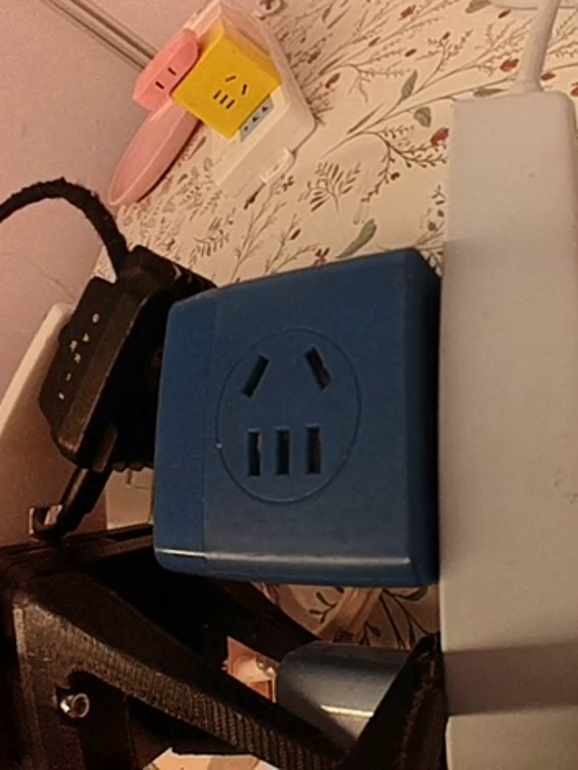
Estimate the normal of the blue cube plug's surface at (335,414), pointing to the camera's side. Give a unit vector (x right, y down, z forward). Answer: [-0.53, -0.23, -0.82]
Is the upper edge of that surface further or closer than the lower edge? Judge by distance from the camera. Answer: further
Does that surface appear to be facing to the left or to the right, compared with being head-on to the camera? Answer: left
